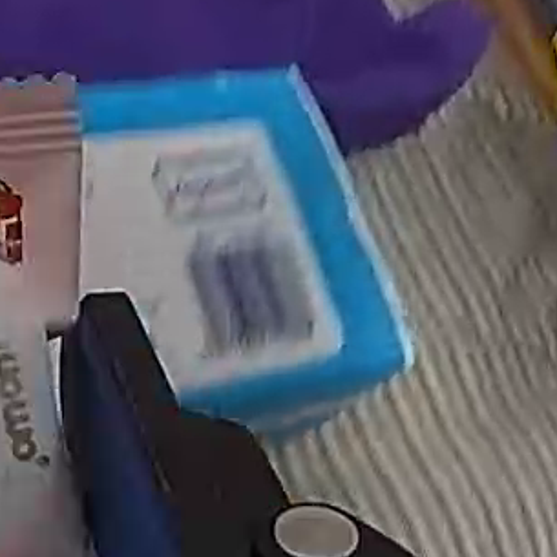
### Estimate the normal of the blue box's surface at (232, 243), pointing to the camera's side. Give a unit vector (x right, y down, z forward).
(0.53, -0.40, -0.75)

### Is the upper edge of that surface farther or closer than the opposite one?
farther

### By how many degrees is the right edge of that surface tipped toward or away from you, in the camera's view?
away from me by 33°

